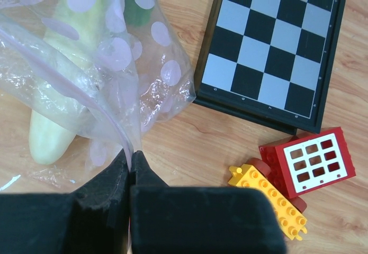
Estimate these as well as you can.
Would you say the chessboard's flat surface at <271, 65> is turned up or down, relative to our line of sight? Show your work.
Normal (right, down, forward): x=0.31, y=-0.07, z=-0.95
Result: Up
